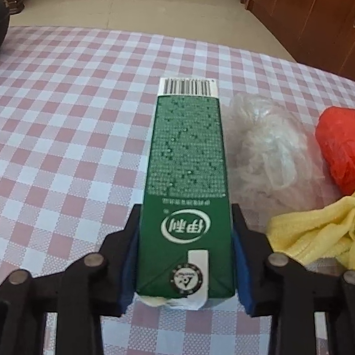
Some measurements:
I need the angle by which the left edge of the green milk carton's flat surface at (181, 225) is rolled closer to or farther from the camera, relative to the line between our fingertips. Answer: 1 deg closer
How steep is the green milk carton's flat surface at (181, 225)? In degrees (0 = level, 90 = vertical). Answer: 6 deg
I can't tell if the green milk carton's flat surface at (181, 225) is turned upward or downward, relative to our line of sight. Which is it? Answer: up
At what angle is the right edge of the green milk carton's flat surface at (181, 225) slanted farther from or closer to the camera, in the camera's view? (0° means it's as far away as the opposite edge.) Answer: 2 deg farther
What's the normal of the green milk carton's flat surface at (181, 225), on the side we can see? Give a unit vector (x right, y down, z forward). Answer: [0.02, -0.50, -0.87]
